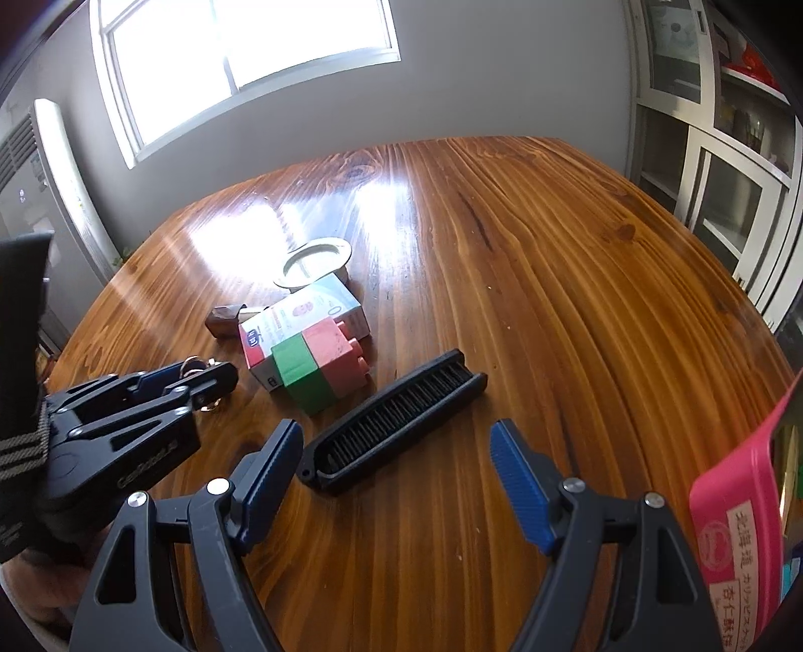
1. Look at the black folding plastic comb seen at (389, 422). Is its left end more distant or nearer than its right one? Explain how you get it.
Ends: left (299, 479); right (476, 361)
Axis, right to left (right, down, forward): x=-0.81, y=0.49, z=-0.33
Result: nearer
